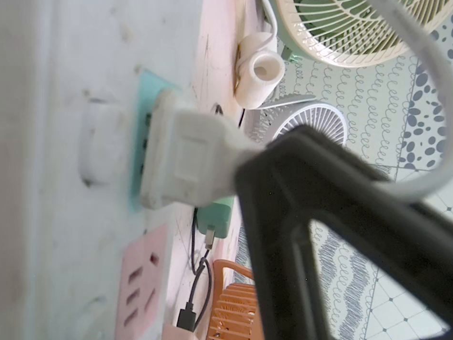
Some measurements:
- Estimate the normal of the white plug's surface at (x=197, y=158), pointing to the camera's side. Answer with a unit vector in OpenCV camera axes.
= [0.04, 0.17, -0.98]
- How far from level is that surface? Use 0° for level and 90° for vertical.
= 75°
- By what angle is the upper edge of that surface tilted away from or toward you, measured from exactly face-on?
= 8° toward
